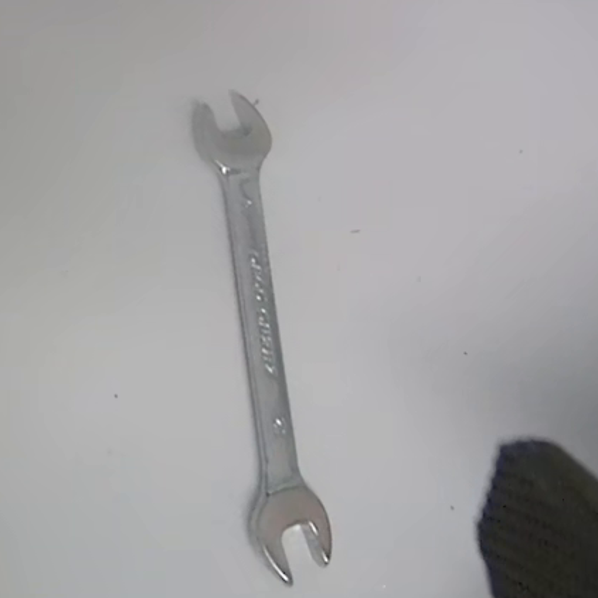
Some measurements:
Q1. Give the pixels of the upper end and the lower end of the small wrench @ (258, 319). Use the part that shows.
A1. (226, 93) and (295, 584)

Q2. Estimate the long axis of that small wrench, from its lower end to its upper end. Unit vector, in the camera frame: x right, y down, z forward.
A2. (-0.13, -0.98, 0.17)

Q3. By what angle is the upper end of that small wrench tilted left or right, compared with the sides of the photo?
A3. Left by 8 degrees.

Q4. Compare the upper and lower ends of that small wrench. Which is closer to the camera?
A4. The lower end.

